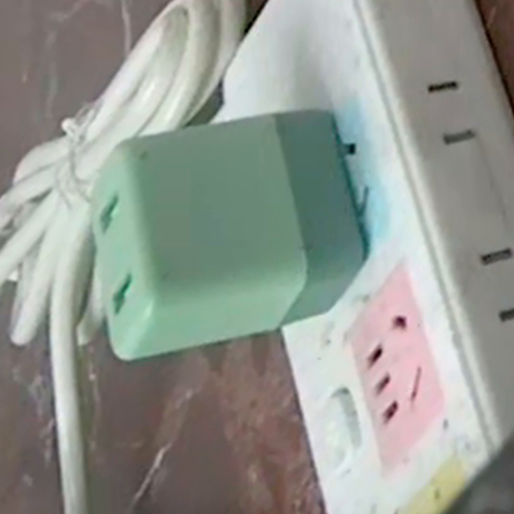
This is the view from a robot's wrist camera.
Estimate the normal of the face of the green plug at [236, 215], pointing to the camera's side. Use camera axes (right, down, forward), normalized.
x=0.28, y=-0.42, z=-0.86
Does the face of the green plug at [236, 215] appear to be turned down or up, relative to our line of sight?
up
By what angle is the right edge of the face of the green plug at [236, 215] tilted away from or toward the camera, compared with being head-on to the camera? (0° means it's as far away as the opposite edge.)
away by 18°
